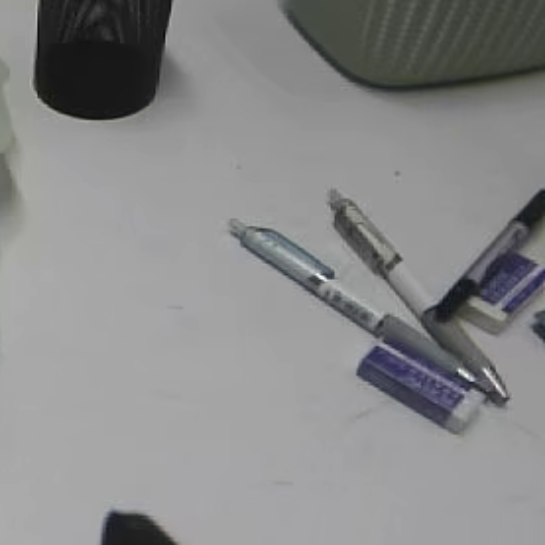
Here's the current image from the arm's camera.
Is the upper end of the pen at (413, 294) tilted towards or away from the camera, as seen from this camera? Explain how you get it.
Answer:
Ends: upper (326, 195); lower (507, 400)
Axis, lower to upper (right, down, forward): (-0.48, -0.67, 0.57)
Result: away
